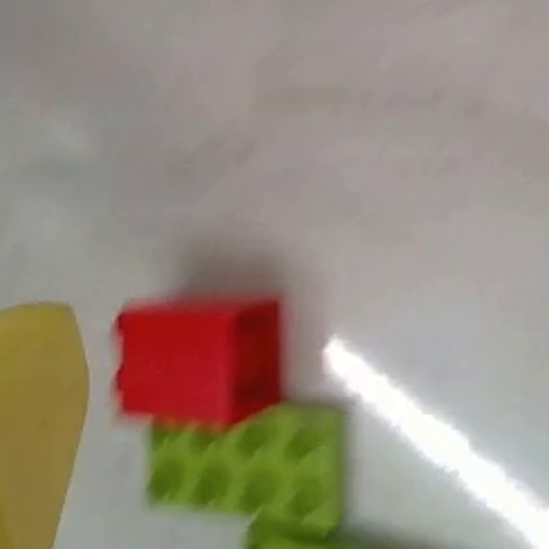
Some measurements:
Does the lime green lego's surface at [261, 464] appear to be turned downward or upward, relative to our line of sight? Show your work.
Normal (right, down, forward): [-0.46, 0.13, -0.88]
Result: down
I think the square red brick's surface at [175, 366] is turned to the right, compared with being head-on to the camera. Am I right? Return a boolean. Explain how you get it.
Normal (right, down, forward): [-0.48, 0.12, -0.87]
Result: false
